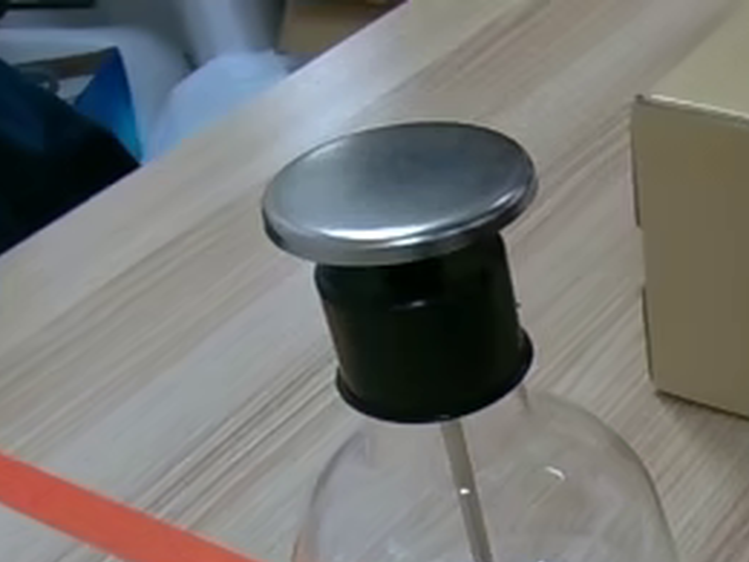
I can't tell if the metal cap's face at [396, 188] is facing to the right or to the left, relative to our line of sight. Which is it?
to the left
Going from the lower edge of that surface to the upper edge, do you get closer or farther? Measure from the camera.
farther
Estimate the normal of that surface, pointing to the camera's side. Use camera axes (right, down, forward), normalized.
(-0.20, -0.85, -0.49)
